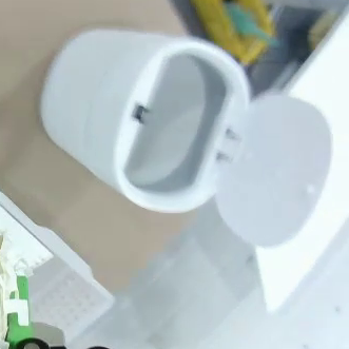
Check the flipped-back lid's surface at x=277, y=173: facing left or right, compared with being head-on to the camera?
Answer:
Left.
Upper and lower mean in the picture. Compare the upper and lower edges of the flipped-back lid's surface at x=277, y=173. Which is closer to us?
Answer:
Lower.
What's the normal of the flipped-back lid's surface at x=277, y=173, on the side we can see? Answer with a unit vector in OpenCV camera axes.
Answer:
[-0.80, -0.29, -0.53]
